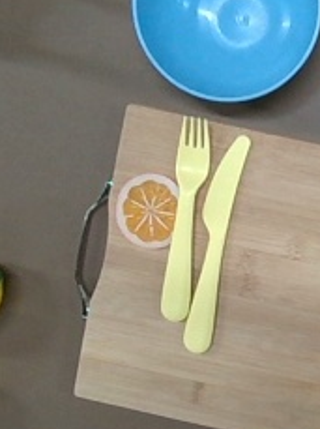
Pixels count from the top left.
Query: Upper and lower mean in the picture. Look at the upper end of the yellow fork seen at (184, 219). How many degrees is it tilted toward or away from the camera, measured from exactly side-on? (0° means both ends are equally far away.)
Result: 7° toward
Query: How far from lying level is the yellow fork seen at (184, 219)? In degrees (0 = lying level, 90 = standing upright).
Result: 0°
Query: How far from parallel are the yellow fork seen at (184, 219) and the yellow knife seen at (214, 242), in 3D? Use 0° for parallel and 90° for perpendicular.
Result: 3°
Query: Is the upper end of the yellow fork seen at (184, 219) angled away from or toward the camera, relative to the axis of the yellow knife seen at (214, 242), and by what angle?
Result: 1° away
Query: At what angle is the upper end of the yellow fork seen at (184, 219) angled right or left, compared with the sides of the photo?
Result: 7° right
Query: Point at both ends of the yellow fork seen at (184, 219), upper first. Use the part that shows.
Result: (196, 118) and (173, 321)
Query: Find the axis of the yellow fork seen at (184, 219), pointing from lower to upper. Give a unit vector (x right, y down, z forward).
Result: x=0.11, y=-0.99, z=-0.12
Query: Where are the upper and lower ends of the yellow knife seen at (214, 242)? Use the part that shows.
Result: (233, 133) and (196, 353)
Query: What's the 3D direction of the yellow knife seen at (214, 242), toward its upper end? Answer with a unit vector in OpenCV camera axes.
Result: x=0.15, y=-0.98, z=-0.13
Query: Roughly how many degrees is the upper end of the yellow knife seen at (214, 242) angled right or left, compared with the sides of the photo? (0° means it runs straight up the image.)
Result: 9° right
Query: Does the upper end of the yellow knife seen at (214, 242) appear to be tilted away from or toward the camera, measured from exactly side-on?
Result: toward
